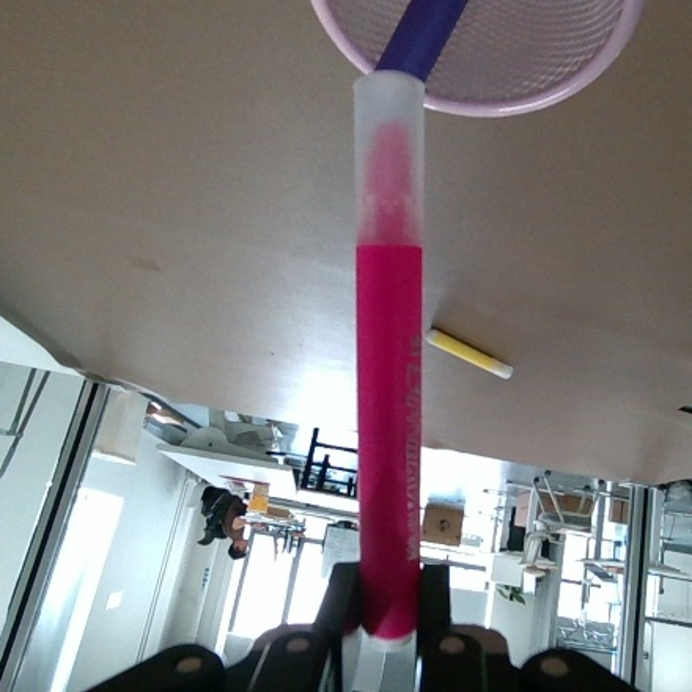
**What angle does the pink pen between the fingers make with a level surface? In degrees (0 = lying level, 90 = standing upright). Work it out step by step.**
Ends: upper x=386, y=71; lower x=392, y=648
Axis, lower to upper (right, down, forward): x=-0.02, y=-0.99, z=-0.11
Up: x=-0.20, y=0.93, z=-0.31
Result: 62°

